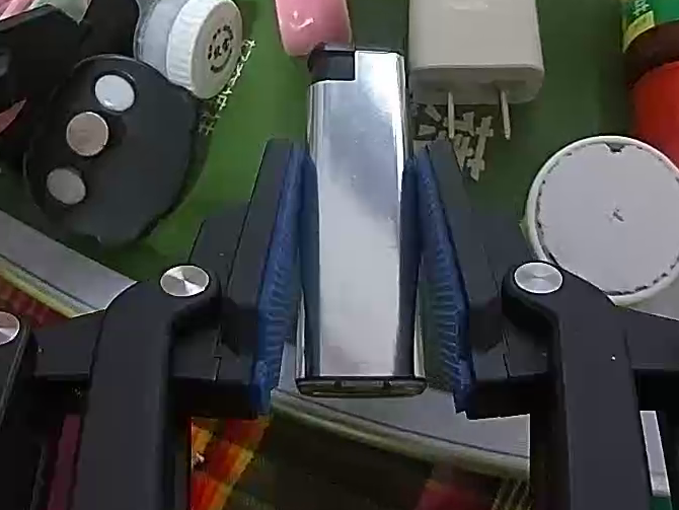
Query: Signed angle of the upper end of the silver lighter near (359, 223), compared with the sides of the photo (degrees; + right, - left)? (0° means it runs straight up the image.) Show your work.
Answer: Ends: upper (359, 46); lower (358, 397)
Result: 0
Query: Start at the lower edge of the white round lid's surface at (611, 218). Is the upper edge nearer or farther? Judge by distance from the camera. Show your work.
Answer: Normal (right, down, forward): (-0.14, -0.25, -0.96)
Result: Farther
